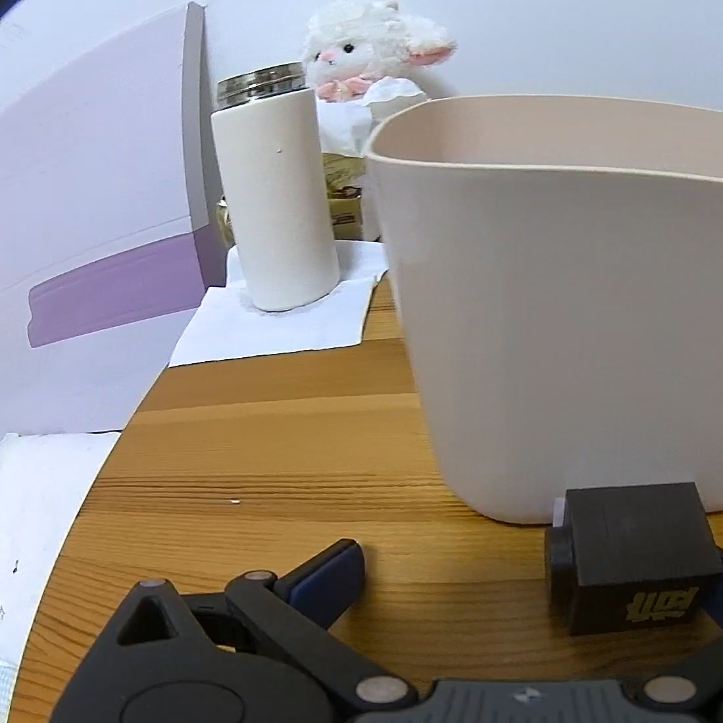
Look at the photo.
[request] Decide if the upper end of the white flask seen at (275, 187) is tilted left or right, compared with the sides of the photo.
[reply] Left.
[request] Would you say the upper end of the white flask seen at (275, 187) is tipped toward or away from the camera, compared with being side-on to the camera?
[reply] Toward the camera.
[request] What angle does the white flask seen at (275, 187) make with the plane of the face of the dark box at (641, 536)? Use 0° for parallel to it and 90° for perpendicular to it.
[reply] 83°.
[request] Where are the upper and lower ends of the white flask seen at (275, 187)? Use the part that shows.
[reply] (261, 69) and (298, 306)
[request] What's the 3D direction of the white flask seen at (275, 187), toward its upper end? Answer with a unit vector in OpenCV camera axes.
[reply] [-0.18, -0.82, -0.54]
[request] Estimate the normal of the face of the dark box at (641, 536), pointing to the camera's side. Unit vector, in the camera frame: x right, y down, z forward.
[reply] [-0.21, -0.88, -0.44]
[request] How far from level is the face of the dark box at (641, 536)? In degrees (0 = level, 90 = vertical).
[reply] 8°.
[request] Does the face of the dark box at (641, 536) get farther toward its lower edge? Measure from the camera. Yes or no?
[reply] No.
